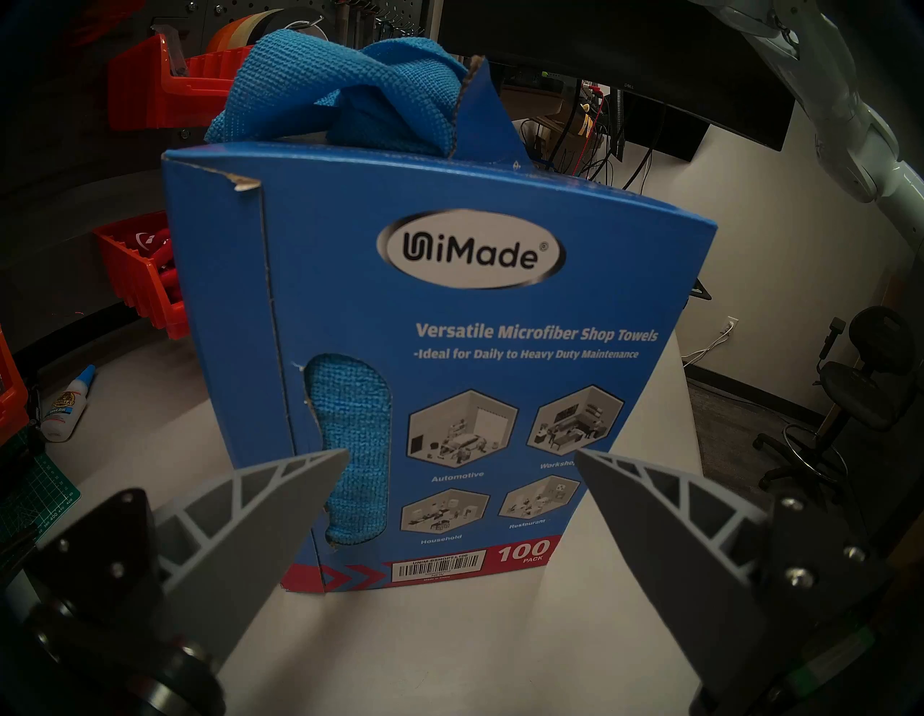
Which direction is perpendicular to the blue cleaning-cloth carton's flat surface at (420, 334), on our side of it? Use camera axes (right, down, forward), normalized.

(0.21, 0.54, -0.82)

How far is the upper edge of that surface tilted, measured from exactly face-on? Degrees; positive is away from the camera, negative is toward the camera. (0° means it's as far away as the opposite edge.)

-29

